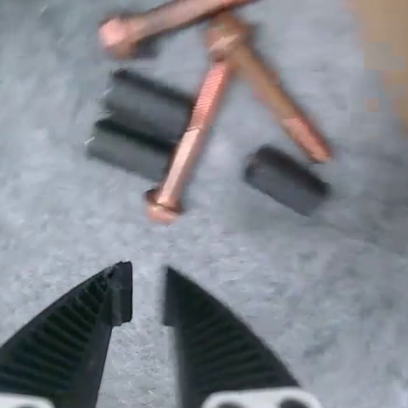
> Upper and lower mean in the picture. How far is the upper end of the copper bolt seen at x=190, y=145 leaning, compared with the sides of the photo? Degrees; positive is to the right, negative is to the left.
23
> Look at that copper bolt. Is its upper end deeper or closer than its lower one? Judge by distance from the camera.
closer
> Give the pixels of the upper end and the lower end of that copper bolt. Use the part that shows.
x=225, y=61 and x=158, y=221
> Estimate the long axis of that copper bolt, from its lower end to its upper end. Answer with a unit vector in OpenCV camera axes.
x=0.39, y=-0.87, z=-0.30
